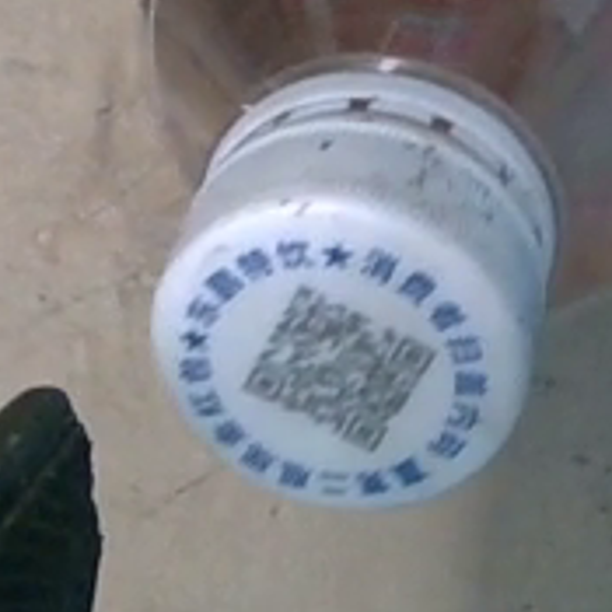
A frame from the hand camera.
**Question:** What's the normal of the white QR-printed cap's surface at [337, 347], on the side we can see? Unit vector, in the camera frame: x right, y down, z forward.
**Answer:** [-0.21, 0.58, -0.79]

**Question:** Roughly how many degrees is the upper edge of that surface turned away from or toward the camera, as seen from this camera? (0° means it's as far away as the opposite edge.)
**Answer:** Toward by 38°.

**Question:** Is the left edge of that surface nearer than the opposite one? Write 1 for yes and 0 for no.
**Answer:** 0

